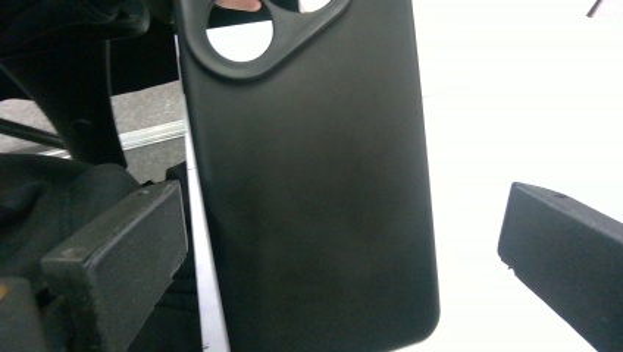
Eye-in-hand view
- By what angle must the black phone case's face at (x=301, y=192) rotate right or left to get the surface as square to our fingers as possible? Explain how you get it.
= Normal (right, down, forward): x=0.12, y=0.09, z=-0.99
Fingers: x=-0.01, y=-0.31, z=0.95
Result: turn it left by 7°
